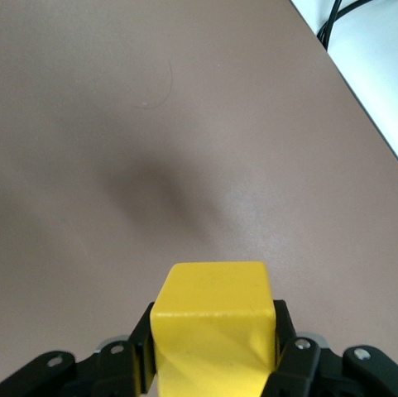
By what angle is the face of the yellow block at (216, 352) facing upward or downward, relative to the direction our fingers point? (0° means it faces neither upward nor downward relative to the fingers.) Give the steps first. Normal (right, down, forward): (-0.12, 0.17, -0.98)
Fingers: (0.11, -0.11, 0.99)
Result: Down by 4 deg.
